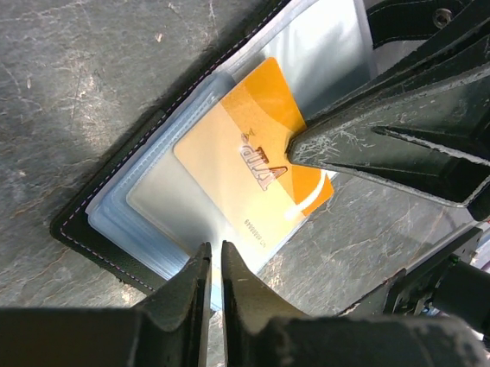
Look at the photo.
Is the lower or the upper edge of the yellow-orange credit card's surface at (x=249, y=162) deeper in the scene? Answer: The lower edge.
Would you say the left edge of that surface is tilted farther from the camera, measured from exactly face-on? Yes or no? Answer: No.
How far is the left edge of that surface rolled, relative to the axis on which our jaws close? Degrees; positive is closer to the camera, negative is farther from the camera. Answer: 30
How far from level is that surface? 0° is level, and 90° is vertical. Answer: 4°.
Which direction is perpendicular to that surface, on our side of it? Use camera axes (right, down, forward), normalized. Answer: [0.57, 0.35, -0.75]
